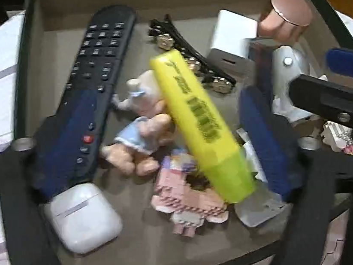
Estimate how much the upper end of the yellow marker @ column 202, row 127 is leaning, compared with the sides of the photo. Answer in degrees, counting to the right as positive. -29
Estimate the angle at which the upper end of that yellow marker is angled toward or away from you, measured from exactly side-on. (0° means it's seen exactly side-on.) 4 degrees away from me
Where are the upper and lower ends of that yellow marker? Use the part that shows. column 162, row 53 and column 243, row 199
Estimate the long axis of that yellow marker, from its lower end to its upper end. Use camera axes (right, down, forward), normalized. (-0.45, -0.89, 0.09)
